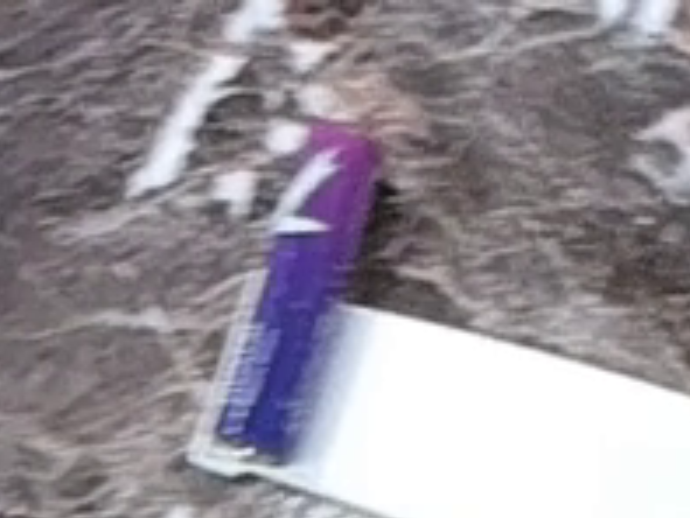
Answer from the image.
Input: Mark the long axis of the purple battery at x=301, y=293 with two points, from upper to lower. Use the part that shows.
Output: x=346, y=128 and x=250, y=455
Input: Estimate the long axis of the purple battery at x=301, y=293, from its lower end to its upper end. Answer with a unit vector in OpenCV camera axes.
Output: [0.30, -0.90, 0.31]
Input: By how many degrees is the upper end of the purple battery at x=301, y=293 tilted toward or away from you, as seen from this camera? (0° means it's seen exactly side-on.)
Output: 16° away from me
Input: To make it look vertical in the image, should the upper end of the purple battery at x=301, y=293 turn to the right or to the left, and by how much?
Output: turn it 16° to the left
